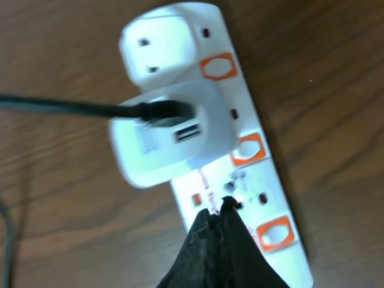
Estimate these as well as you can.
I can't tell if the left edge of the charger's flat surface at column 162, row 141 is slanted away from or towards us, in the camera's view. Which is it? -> away from us
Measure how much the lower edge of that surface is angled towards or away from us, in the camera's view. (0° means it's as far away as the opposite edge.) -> 1° away from us
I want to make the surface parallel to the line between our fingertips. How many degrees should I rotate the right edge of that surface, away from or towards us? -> turn it 11° away from us
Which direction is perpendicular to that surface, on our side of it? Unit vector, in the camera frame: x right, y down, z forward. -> [-0.26, 0.02, -0.97]
